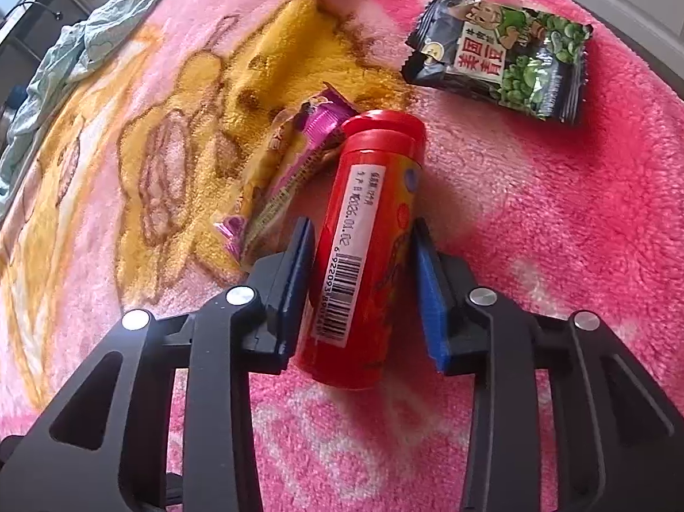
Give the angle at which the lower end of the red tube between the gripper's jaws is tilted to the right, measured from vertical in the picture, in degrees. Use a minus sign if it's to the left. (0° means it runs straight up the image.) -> -9
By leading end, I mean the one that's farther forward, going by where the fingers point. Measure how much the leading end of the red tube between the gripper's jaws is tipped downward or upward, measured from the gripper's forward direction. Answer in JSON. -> {"direction": "up", "degrees": 49}
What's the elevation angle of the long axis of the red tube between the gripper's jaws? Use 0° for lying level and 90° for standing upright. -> 1°
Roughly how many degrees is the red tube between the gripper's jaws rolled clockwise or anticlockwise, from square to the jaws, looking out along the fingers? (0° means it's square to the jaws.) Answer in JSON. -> {"direction": "clockwise", "degrees": 12}
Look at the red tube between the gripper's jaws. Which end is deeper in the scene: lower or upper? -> the upper end
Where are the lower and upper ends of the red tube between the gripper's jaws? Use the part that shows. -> 339,389 and 385,108
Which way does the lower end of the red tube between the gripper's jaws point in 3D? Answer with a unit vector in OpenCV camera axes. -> (-0.17, 0.98, -0.12)
